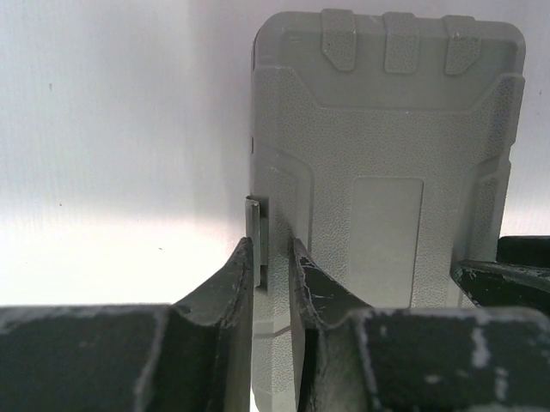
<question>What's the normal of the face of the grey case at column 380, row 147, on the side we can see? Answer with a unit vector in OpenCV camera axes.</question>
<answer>[0.03, 0.22, -0.98]</answer>
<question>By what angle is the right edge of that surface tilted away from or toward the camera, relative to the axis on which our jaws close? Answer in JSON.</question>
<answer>{"direction": "away", "degrees": 2}</answer>
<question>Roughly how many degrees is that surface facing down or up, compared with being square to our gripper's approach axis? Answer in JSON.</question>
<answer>{"direction": "up", "degrees": 38}</answer>
